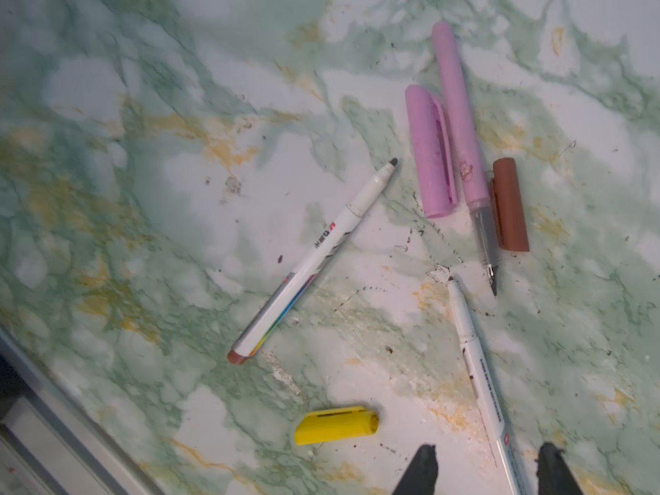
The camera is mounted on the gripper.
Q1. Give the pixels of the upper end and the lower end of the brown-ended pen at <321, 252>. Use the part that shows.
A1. <395, 158> and <233, 363>

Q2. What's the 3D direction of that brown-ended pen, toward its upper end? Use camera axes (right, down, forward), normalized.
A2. [0.58, -0.75, -0.31]

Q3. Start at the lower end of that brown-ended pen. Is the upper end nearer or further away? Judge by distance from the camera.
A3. nearer

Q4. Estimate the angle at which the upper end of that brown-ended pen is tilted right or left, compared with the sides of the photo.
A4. 38° right

